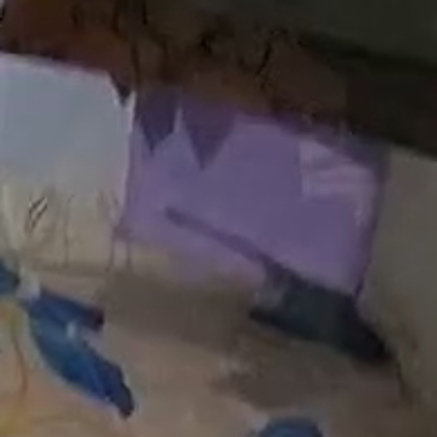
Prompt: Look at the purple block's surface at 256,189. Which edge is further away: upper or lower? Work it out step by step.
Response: Normal (right, down, forward): [-0.57, 0.17, -0.81]
Result: lower

